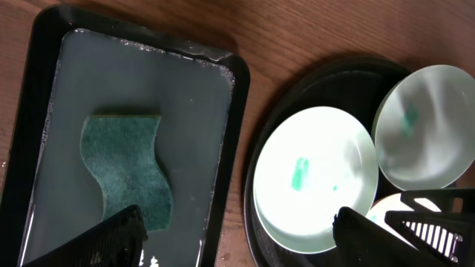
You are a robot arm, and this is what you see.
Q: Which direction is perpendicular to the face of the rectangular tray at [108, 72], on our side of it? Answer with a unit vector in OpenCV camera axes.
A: (0.31, 0.05, -0.95)
